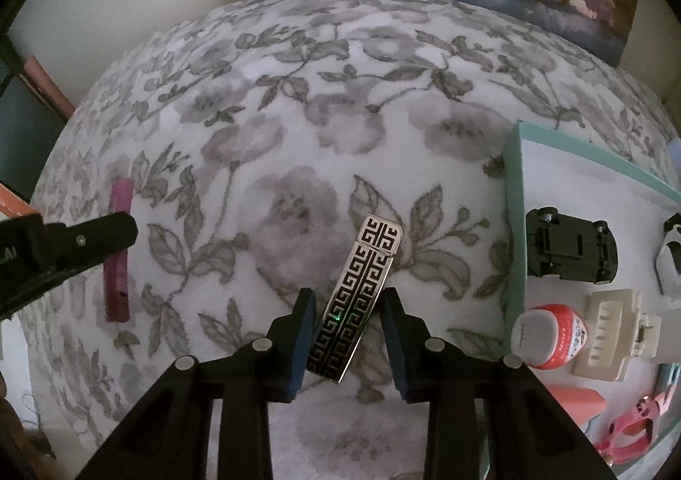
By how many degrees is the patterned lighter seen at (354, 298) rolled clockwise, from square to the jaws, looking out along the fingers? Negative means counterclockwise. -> 27
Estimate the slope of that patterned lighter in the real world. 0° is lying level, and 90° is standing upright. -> 0°
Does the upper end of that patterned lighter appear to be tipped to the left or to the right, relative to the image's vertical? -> right
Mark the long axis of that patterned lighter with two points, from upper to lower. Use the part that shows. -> (386, 219) and (319, 375)
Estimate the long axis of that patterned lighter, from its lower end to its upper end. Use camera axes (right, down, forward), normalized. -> (0.40, -0.89, 0.22)
